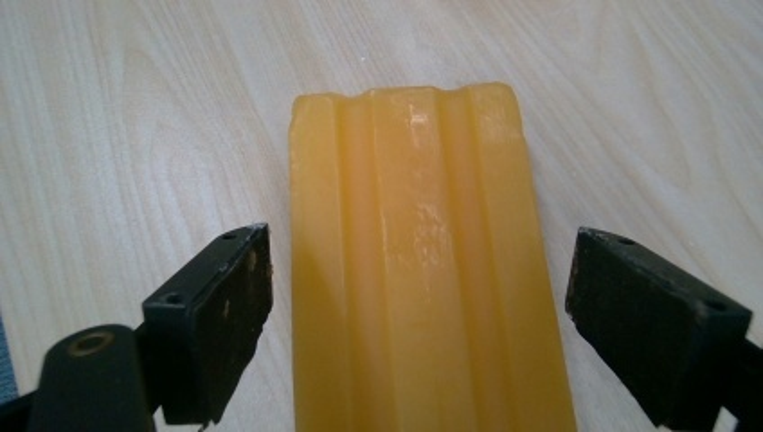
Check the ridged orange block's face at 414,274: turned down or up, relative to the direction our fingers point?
Up.
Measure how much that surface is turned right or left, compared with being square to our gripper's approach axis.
1 deg right.
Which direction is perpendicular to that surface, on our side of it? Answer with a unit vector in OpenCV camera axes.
[0.03, -0.22, -0.97]
